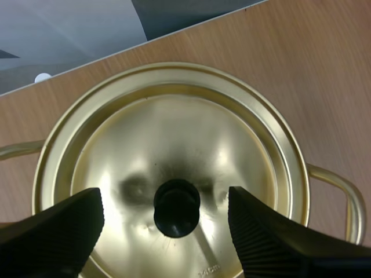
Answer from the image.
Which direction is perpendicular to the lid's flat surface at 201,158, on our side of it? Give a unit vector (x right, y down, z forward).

[0.00, 0.01, -1.00]

